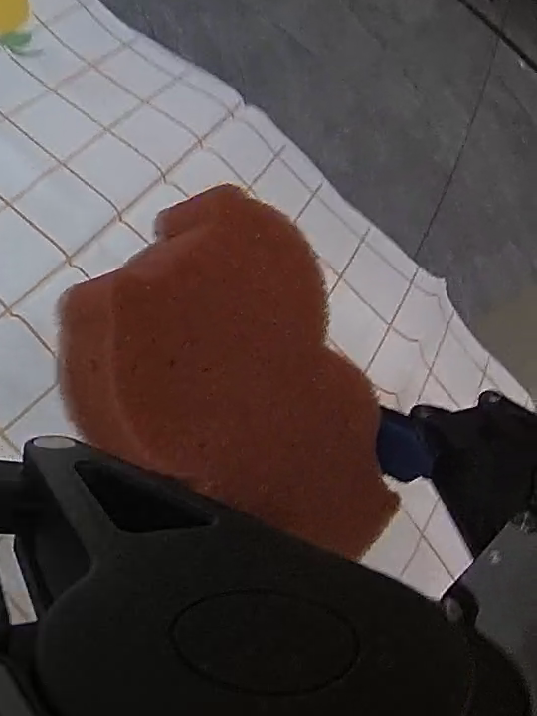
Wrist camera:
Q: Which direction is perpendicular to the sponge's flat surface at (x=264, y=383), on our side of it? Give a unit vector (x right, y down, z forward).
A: [0.67, 0.00, -0.75]
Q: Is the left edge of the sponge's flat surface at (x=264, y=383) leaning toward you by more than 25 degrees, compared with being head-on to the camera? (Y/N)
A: Y
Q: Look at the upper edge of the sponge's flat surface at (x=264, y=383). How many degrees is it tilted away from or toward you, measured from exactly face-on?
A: 3 degrees toward
